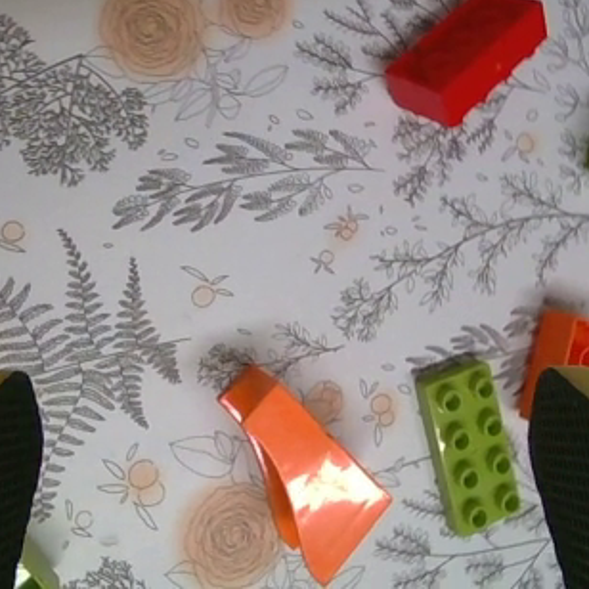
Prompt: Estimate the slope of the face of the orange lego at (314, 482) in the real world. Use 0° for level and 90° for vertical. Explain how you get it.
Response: Normal (right, down, forward): (0.34, 0.12, -0.93)
Up: (0.36, 0.12, -0.93)
Result: 1 degree

